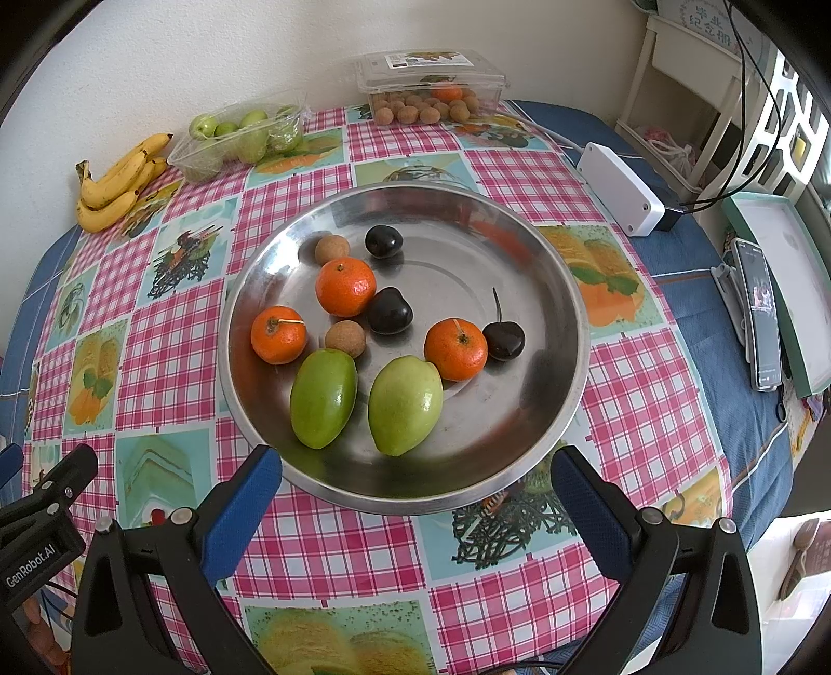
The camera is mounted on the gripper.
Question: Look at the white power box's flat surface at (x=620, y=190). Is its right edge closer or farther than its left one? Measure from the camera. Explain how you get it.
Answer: Normal (right, down, forward): (-0.96, 0.17, -0.22)
Result: closer

